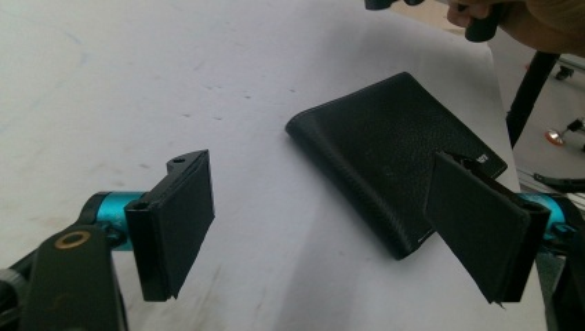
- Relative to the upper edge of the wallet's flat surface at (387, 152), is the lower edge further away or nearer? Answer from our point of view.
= Nearer
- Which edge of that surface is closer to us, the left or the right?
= Left
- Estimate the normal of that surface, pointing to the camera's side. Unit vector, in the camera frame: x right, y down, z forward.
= (0.17, -0.54, -0.82)
